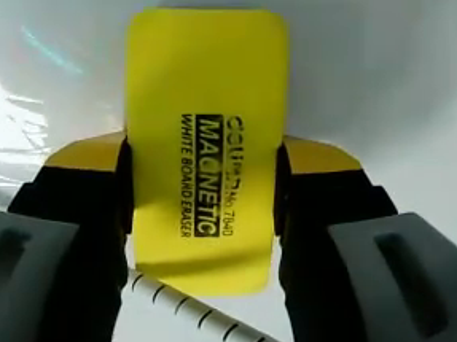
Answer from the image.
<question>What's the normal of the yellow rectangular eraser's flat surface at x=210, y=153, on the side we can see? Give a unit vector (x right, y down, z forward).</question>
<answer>x=0.09, y=0.32, z=-0.94</answer>
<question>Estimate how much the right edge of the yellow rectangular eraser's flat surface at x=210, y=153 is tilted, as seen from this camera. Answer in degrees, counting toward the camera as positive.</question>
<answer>-2</answer>
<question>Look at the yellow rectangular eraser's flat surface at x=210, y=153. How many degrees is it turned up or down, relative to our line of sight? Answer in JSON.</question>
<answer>{"direction": "down", "degrees": 16}</answer>
